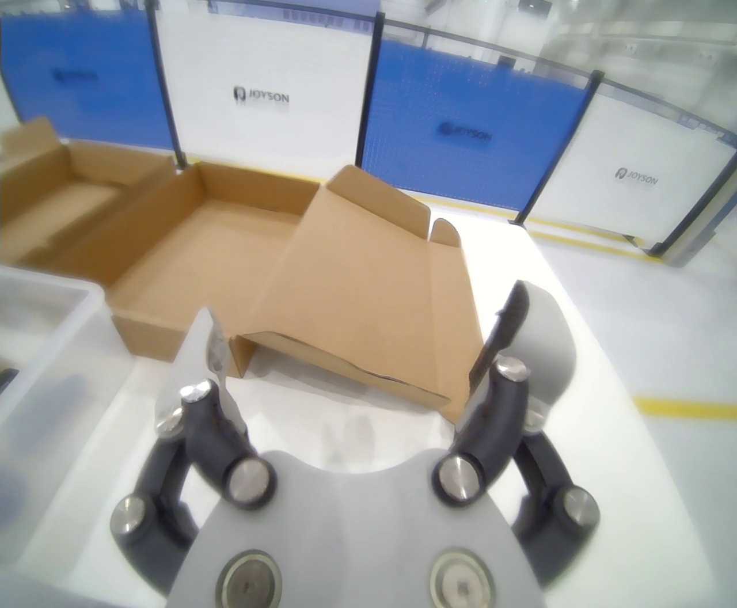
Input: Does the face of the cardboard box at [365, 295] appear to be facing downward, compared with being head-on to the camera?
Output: no
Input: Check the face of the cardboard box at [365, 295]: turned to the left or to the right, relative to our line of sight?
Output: right
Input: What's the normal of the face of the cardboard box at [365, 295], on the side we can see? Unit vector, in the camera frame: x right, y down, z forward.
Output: (0.44, -0.58, -0.69)
